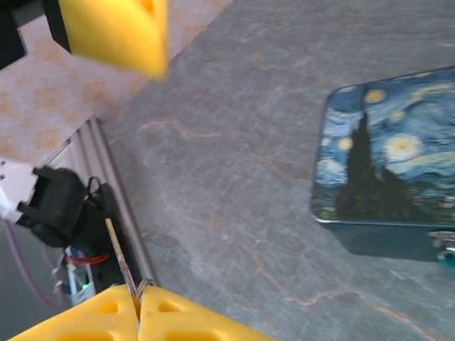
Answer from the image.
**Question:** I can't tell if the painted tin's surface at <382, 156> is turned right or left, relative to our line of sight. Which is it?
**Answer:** Left

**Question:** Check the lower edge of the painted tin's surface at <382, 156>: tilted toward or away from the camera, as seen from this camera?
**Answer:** Toward the camera

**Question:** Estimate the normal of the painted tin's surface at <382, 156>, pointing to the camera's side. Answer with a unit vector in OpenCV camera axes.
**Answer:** x=-0.51, y=-0.48, z=-0.71

